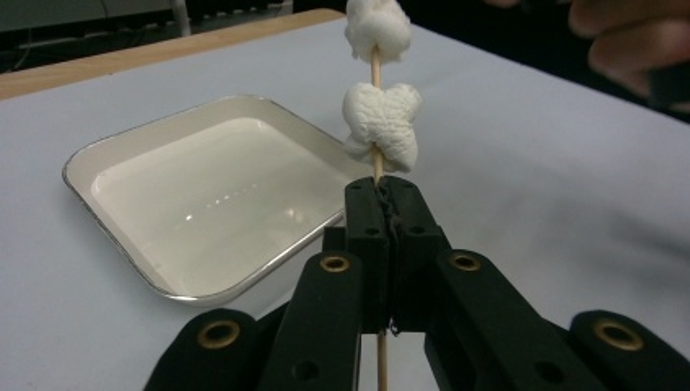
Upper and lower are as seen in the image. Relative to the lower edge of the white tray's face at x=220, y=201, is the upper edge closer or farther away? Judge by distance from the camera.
Farther away
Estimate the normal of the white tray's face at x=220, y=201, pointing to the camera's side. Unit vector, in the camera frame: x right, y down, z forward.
(0.11, -0.72, -0.69)
